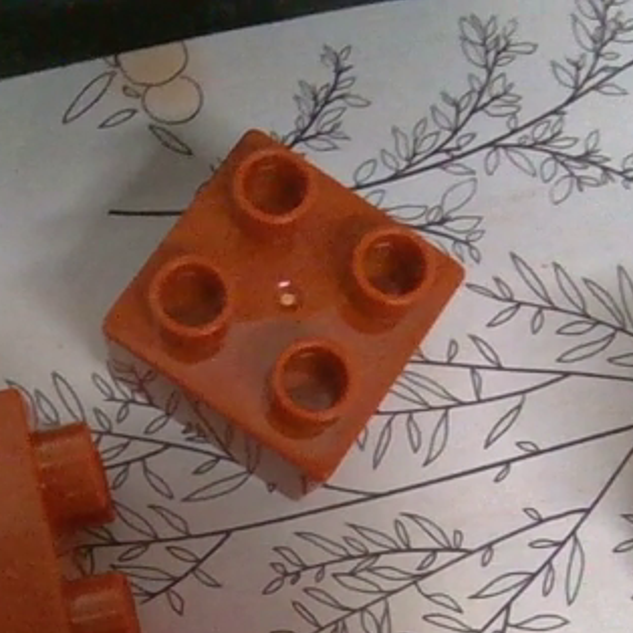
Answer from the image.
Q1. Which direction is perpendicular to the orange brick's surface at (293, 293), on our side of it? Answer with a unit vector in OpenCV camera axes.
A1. x=0.18, y=-0.31, z=-0.93

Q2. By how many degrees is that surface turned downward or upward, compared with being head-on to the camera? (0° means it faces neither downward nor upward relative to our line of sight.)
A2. 20 degrees up

